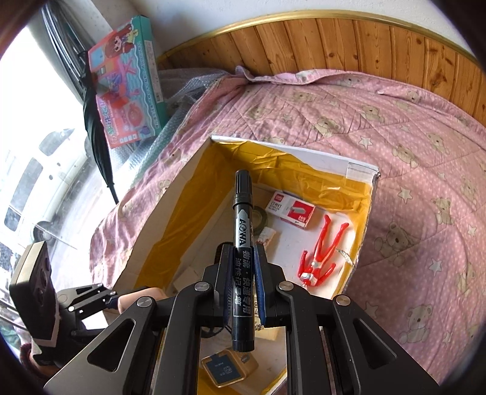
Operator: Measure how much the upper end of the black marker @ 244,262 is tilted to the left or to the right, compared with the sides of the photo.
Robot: 0°
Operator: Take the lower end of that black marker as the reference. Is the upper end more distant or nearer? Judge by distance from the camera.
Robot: more distant
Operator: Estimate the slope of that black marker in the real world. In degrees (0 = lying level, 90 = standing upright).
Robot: 9°
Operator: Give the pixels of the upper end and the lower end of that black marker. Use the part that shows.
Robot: 244,170 and 243,352
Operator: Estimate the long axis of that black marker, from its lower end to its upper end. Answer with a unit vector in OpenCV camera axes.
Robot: (0.01, -0.76, 0.64)
